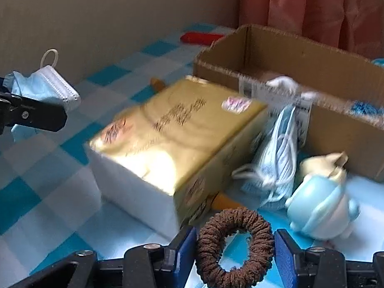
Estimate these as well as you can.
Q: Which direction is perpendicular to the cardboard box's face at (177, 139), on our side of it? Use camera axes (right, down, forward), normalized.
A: (-0.04, -0.75, -0.66)
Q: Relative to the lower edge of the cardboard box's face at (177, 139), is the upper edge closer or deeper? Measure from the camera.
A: Deeper.
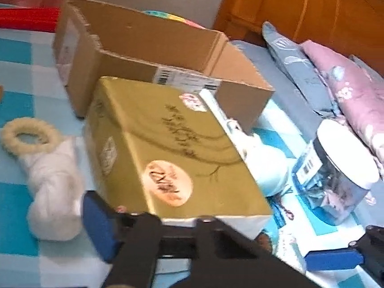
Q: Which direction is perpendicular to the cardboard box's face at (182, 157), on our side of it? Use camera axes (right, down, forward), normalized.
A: (0.45, -0.72, -0.52)
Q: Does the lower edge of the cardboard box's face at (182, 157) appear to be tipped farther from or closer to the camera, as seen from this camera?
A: Closer.
